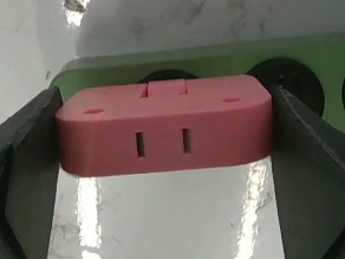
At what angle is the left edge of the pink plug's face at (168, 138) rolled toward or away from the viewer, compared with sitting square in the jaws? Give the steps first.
Normal (right, down, forward): x=0.00, y=0.24, z=-0.97
Line between the fingertips: x=1.00, y=0.00, z=-0.01
Result: 0°.
